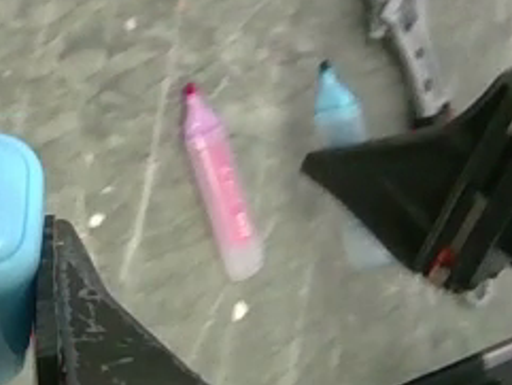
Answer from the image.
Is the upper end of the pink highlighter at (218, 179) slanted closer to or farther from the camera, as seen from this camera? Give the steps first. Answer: Ends: upper (187, 84); lower (248, 278)
Axis, lower to upper (right, down, forward): x=-0.27, y=-0.92, z=-0.30
Result: Closer.
